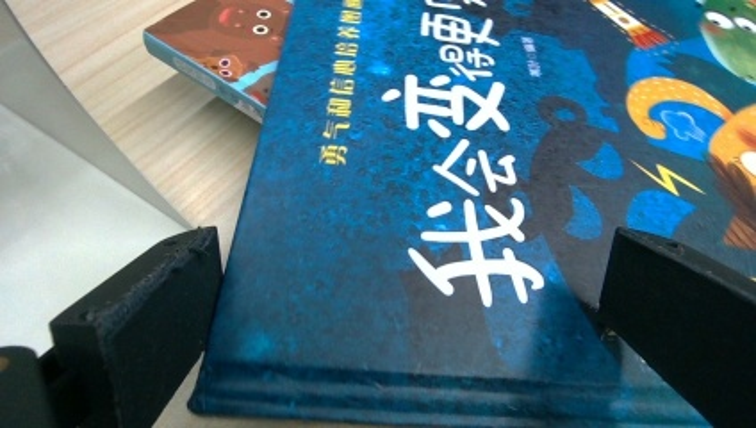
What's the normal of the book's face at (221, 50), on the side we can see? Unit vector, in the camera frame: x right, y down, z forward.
[0.11, -0.48, -0.87]
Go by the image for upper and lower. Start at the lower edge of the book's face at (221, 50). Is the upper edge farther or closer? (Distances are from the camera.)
farther
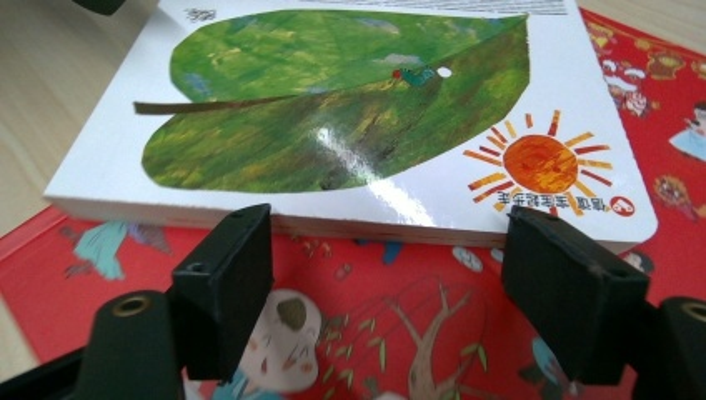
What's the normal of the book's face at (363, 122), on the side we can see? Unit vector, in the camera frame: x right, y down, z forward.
[-0.01, -0.48, -0.88]
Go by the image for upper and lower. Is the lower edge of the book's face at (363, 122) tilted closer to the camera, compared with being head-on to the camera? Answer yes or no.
yes
